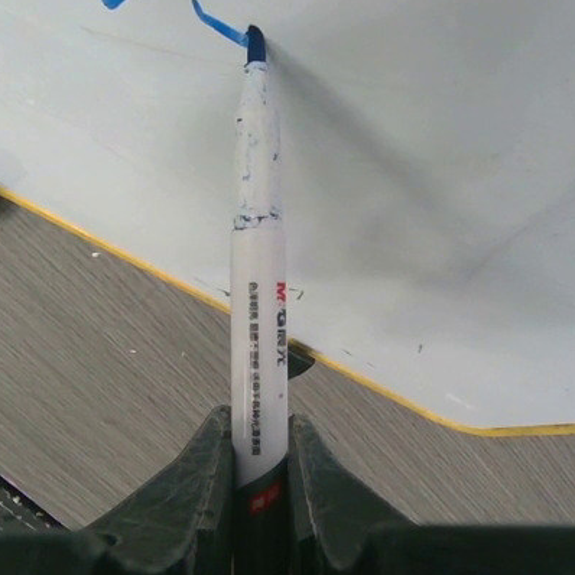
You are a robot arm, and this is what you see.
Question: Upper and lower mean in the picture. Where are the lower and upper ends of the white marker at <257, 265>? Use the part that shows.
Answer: <260, 485> and <255, 26>

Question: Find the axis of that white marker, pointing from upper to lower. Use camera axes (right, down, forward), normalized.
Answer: x=0.01, y=1.00, z=0.00

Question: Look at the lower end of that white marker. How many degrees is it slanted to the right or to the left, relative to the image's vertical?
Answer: right by 1°

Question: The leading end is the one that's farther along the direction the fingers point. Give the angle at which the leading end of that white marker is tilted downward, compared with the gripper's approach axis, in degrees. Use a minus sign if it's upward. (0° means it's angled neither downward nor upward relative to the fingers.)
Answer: -45

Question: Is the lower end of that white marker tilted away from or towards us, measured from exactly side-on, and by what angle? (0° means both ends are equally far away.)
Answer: towards by 2°

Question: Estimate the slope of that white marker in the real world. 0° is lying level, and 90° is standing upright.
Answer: 21°

